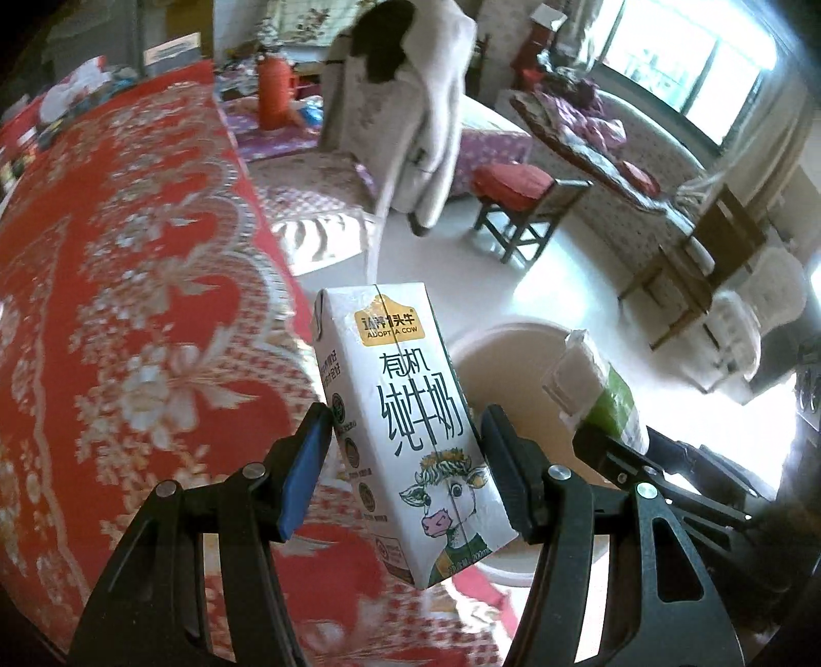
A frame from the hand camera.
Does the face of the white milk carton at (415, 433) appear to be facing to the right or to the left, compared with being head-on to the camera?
Right
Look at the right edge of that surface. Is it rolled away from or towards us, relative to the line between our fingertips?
Away
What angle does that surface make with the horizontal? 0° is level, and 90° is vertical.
10 degrees
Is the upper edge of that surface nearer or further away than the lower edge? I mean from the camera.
Further away
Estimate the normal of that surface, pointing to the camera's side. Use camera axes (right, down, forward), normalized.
(0.35, -0.44, -0.82)
